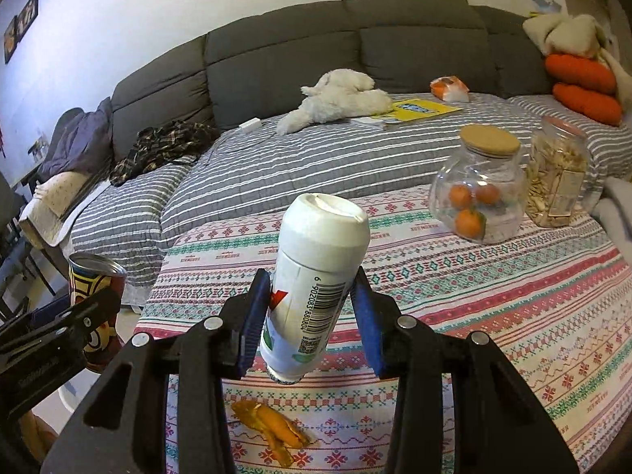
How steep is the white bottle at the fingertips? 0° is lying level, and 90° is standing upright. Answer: 60 degrees
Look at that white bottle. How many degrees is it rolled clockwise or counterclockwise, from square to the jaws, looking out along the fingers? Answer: CW by 13 degrees
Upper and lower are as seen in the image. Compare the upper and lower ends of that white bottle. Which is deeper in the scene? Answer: Lower
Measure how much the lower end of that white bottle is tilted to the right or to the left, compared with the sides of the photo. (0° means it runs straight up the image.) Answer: Left by 16 degrees
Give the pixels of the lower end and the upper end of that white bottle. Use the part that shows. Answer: <280, 382> and <334, 195>
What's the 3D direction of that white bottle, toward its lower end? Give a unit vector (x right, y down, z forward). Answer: x=-0.23, y=0.88, z=0.41
